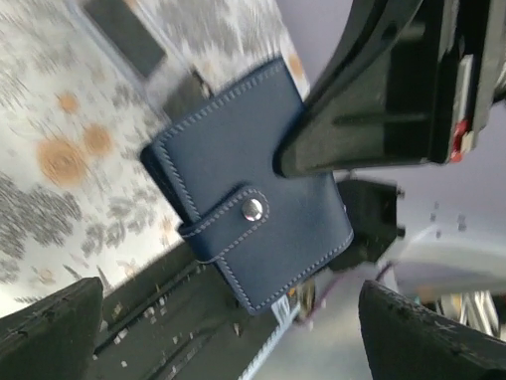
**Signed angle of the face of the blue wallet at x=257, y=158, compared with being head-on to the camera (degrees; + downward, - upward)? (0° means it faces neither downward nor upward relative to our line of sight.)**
8

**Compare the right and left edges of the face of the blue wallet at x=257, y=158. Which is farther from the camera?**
right

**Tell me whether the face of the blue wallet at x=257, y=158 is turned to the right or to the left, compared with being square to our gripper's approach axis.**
right

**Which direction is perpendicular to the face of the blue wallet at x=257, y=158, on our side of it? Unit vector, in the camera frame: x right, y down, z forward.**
x=0.47, y=0.18, z=-0.87

